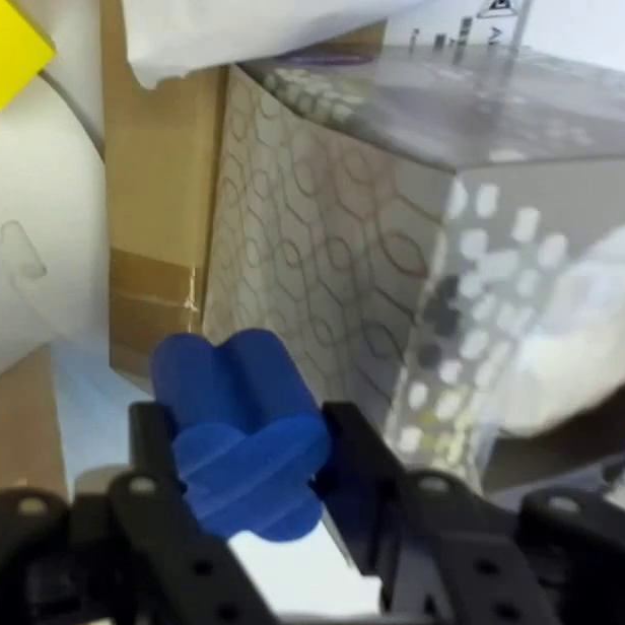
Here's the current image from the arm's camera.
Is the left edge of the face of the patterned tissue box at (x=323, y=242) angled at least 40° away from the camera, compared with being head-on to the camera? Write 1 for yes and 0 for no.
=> 1
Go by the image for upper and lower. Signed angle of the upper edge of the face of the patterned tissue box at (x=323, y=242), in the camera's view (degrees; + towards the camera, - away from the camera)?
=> 6
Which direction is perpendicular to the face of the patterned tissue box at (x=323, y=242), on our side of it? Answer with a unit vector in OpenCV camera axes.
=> (-0.90, 0.08, -0.44)
